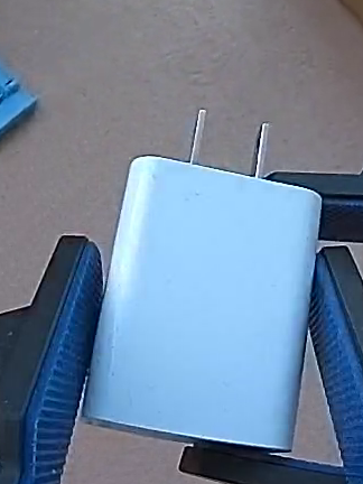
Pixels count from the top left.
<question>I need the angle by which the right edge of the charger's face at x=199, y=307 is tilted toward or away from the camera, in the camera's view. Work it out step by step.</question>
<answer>Normal (right, down, forward): [0.09, -0.28, -0.95]
Result: 7° away</answer>
